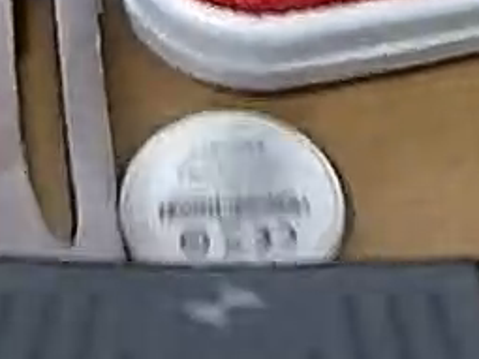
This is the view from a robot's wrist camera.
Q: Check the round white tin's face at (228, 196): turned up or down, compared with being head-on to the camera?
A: up
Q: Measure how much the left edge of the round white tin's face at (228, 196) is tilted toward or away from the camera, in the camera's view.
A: toward the camera by 2 degrees
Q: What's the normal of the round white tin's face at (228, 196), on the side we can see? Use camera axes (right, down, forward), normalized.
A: (0.04, -0.47, -0.88)
